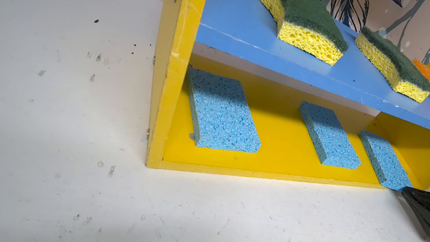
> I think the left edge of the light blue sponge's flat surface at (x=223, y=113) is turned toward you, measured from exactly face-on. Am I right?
Yes.
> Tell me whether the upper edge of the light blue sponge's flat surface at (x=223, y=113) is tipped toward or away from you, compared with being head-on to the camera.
Away.
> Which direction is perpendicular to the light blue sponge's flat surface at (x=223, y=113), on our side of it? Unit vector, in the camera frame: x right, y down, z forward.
[0.33, -0.69, -0.64]
